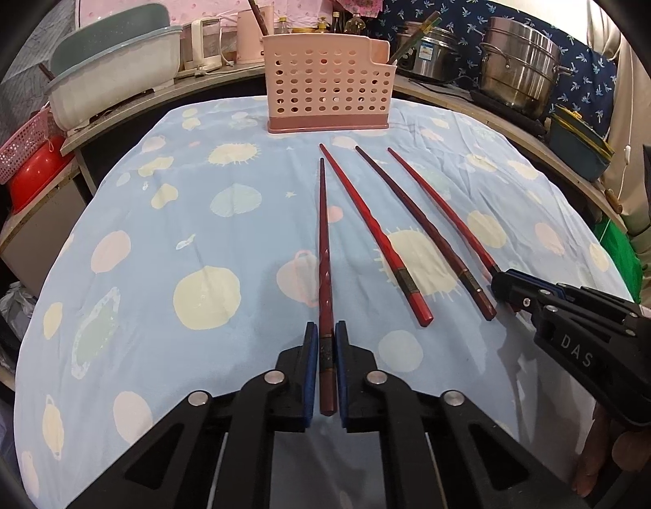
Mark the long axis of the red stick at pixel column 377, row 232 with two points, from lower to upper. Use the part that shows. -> column 429, row 324 and column 319, row 144
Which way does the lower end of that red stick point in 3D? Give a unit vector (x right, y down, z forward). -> x=0.27, y=0.72, z=-0.65
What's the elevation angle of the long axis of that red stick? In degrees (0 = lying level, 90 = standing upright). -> 1°.
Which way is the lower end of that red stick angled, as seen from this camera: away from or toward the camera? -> Toward.
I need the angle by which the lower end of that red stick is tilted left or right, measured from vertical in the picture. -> 31° right.
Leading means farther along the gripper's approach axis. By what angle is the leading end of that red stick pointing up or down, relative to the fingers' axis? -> 35° up.
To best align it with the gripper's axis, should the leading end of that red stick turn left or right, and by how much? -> Turn it 18° right.
